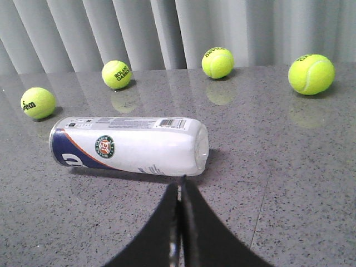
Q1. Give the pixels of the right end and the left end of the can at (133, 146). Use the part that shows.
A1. (208, 150) and (49, 141)

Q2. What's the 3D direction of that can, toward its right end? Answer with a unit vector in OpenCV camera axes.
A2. [0.94, 0.04, -0.34]

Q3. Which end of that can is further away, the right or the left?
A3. left

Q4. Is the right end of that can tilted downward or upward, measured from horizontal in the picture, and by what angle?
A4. 3° down

